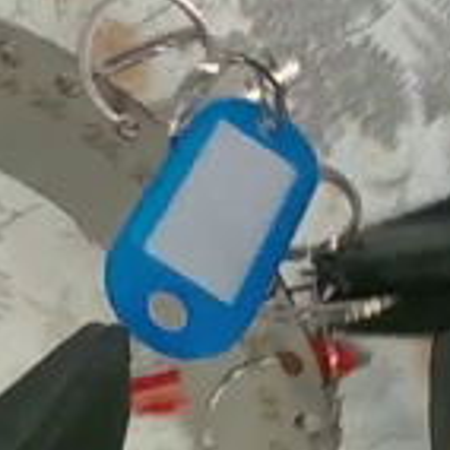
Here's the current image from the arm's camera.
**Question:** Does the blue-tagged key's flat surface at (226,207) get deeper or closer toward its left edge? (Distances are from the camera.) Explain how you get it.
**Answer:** Normal (right, down, forward): (0.46, -0.48, -0.75)
Result: Closer.

